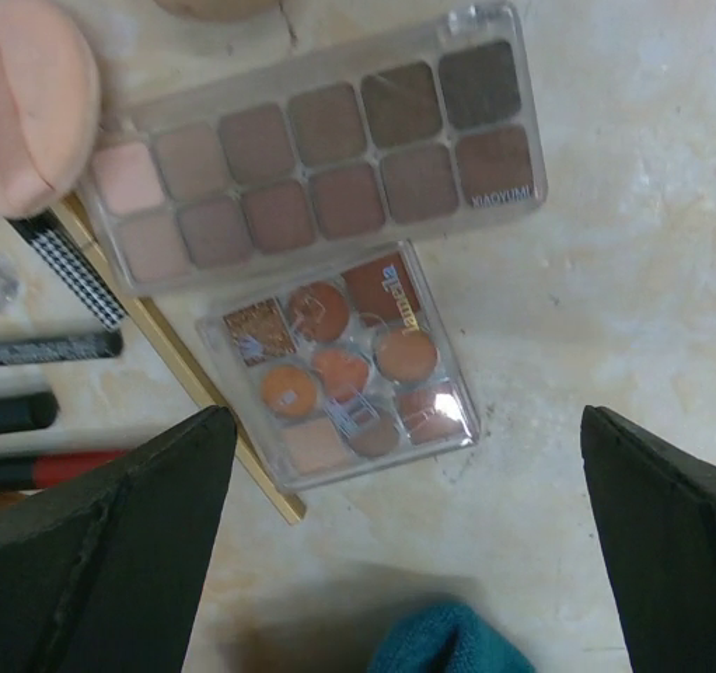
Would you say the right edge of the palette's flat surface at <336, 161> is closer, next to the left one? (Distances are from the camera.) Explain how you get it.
Normal (right, down, forward): (-0.25, 0.31, -0.92)
Result: Yes
